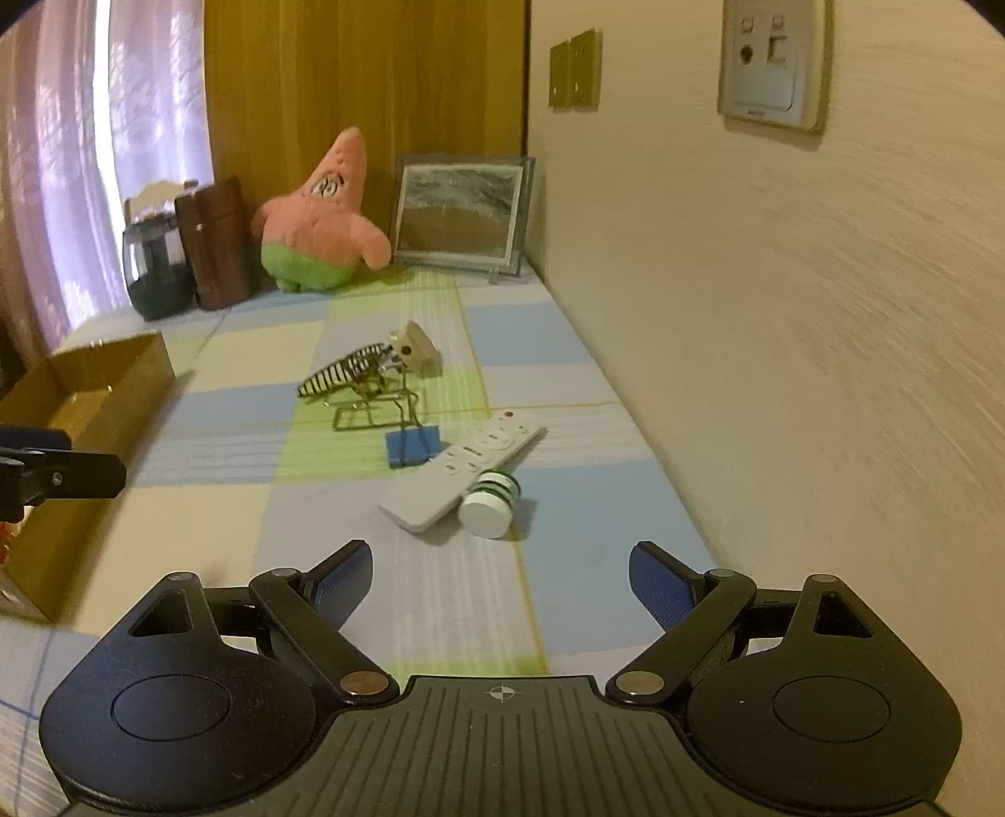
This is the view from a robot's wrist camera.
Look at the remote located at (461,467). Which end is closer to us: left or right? The left end
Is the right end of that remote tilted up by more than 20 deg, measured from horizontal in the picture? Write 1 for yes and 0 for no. 1
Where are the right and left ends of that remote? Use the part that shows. (531,411) and (392,522)
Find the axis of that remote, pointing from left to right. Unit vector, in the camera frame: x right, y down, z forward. (0.57, -0.42, 0.70)
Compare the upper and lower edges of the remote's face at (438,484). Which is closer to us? The lower edge
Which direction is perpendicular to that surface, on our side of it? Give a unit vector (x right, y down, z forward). (0.02, -0.83, -0.56)
